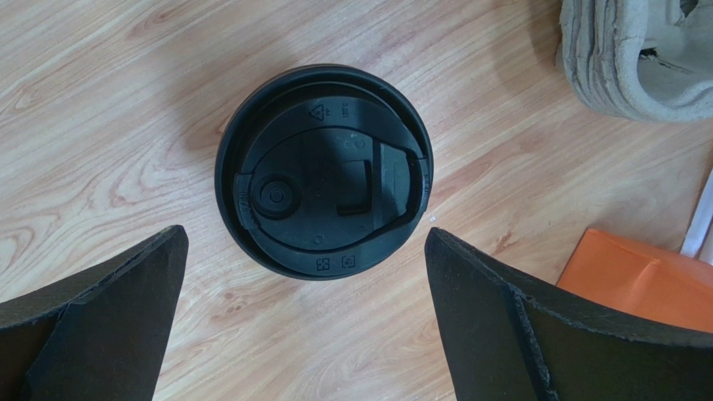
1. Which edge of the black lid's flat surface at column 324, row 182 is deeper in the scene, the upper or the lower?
The lower edge
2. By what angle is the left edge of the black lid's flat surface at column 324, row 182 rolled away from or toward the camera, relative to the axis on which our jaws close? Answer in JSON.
{"direction": "toward", "degrees": 7}
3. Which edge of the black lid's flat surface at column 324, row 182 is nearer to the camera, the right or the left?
The left edge
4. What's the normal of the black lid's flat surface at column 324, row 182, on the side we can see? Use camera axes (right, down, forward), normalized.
(0.22, 0.33, -0.92)
